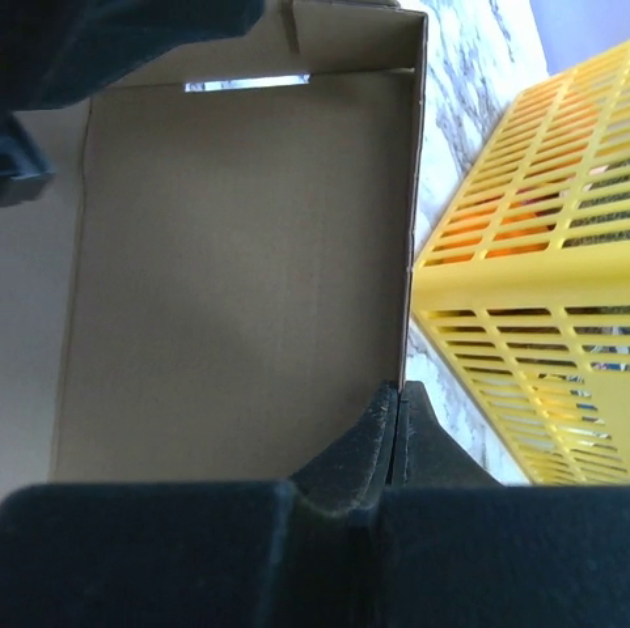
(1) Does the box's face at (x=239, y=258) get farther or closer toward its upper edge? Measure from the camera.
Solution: farther
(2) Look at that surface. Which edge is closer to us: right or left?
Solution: right
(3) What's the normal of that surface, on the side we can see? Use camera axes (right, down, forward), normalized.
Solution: [-0.28, -0.10, -0.95]
